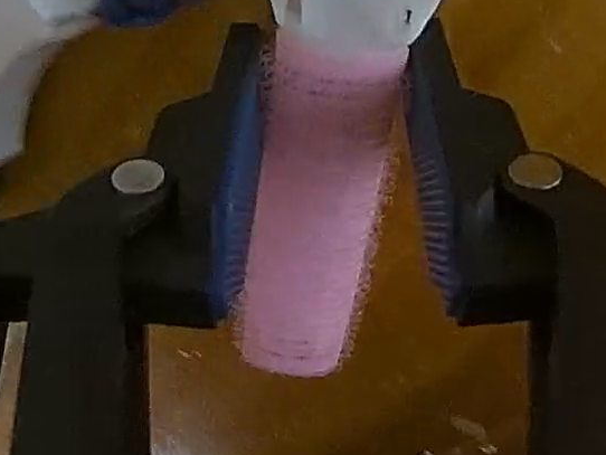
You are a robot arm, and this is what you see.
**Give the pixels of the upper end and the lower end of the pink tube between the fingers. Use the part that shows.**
column 347, row 40 and column 285, row 374

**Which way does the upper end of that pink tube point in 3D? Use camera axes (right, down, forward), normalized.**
x=0.15, y=-0.86, z=-0.48

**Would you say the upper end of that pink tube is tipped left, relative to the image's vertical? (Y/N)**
N

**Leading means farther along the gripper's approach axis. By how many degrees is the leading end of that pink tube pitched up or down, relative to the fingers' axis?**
Up by 74°

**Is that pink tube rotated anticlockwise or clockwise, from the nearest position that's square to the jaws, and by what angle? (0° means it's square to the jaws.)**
Clockwise by 10°

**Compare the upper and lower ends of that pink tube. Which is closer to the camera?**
The upper end

